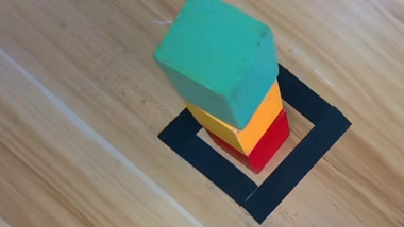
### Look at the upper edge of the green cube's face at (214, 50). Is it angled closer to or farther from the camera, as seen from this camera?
farther

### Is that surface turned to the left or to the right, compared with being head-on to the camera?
left

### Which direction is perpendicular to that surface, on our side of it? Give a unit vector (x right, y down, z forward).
(-0.29, -0.34, -0.89)

